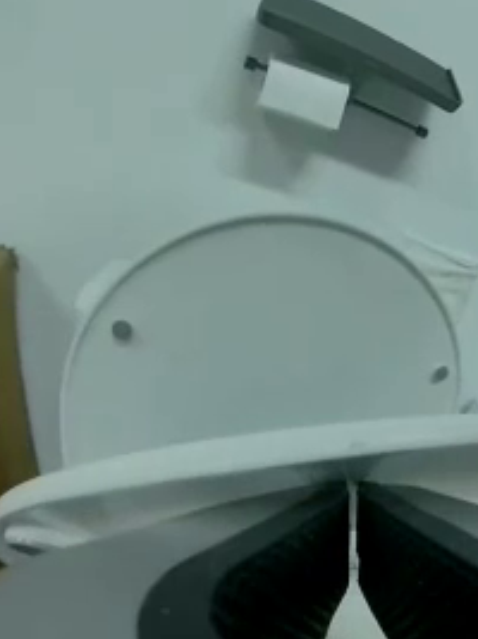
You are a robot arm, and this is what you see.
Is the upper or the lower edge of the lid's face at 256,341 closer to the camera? Upper.
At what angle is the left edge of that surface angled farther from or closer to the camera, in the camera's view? 7° closer.
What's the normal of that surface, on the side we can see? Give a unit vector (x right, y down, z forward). (0.06, 0.32, -0.95)
